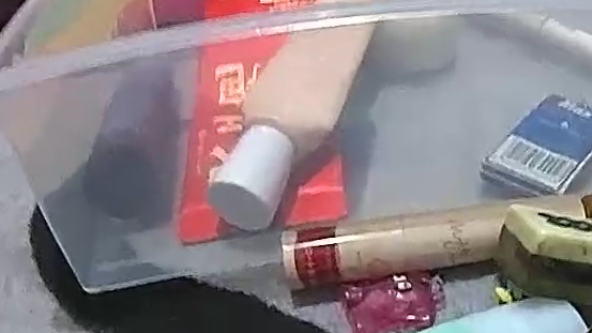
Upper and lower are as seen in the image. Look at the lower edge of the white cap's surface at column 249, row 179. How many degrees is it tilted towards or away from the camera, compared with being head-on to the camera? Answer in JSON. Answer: {"direction": "away", "degrees": 41}
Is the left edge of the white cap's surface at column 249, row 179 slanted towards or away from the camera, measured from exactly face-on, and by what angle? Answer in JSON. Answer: {"direction": "away", "degrees": 3}
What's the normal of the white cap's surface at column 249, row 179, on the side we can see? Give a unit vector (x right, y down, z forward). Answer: (0.00, 0.64, -0.77)
